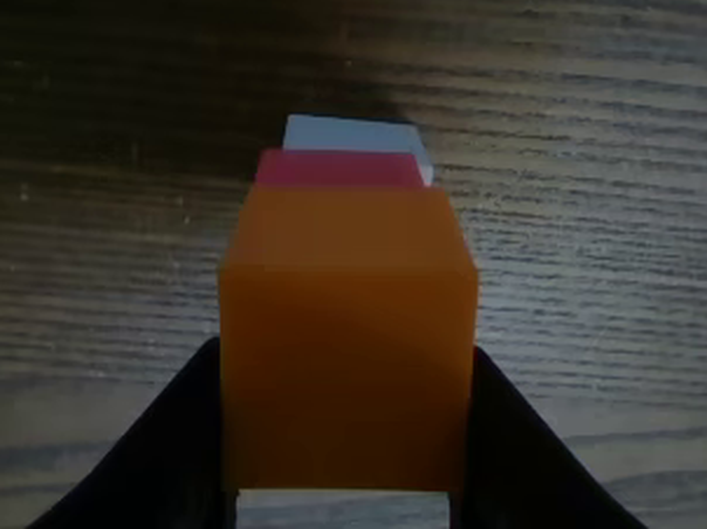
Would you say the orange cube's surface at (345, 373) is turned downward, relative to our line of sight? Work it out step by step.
Normal (right, down, forward): x=0.02, y=0.35, z=-0.94
Result: Yes.

